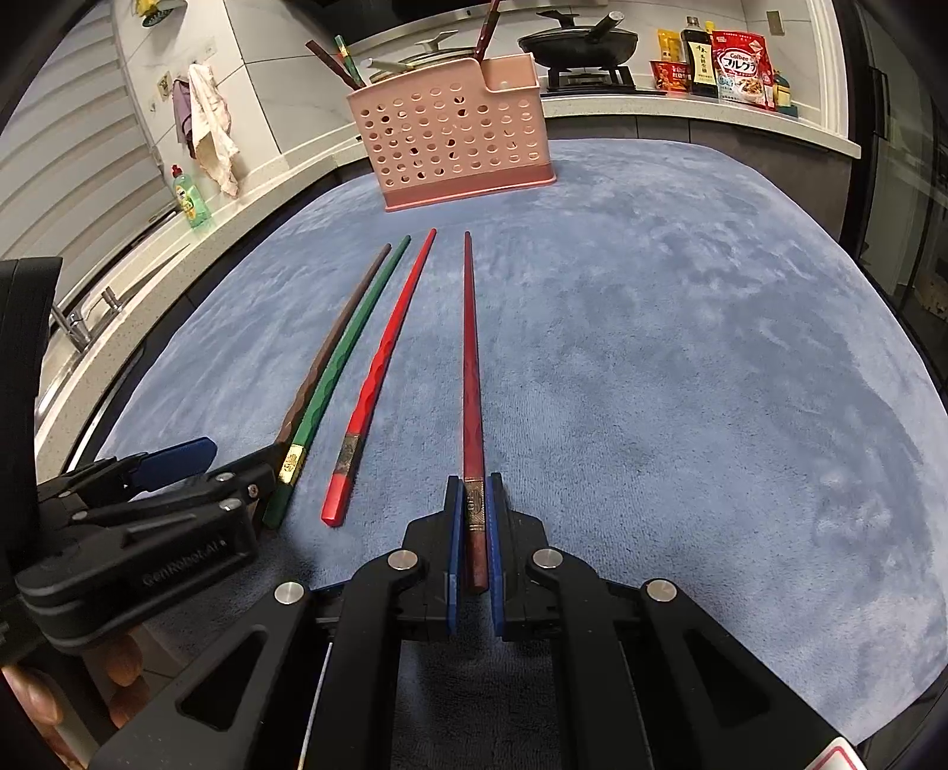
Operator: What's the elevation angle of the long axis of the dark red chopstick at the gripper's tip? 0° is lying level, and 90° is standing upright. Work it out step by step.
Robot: Ends: lower <477, 592>; upper <467, 231>
Axis, upper to lower (right, down, forward): (0.02, 0.72, -0.70)
Up: (-0.22, -0.66, -0.72)
Result: 1 degree
